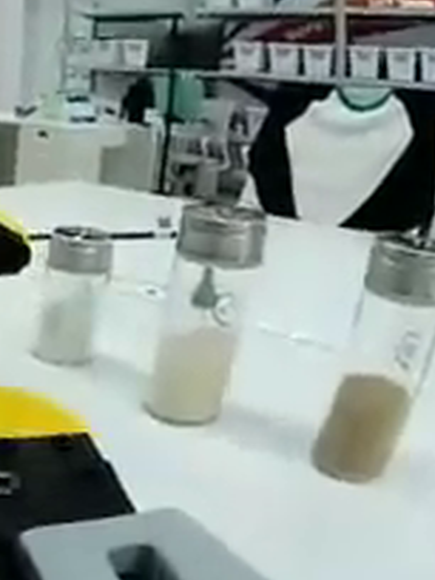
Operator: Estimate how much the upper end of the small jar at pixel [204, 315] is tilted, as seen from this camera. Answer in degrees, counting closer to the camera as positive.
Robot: 20
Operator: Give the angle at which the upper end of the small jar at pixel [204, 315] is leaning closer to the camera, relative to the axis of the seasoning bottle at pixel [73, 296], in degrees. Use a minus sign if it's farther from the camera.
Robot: 3
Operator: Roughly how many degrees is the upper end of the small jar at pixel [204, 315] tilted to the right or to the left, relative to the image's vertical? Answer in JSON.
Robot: {"direction": "right", "degrees": 13}
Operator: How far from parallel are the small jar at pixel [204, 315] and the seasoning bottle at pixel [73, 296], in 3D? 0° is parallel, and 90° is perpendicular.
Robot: 3°
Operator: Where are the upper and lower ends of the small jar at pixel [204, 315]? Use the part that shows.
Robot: [225, 205] and [174, 423]
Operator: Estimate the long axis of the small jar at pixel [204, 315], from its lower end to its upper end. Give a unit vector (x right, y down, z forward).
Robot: [0.18, -0.94, -0.28]
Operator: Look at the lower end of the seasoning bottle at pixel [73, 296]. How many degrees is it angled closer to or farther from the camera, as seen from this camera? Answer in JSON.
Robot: {"direction": "farther", "degrees": 16}
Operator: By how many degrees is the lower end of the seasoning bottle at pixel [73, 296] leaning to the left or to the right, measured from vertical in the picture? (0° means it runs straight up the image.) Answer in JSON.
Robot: {"direction": "left", "degrees": 10}
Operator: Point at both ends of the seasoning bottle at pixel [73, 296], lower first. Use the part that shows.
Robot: [60, 364] and [83, 227]
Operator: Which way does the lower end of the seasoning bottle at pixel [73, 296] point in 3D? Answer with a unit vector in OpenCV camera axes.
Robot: [-0.16, 0.96, 0.23]
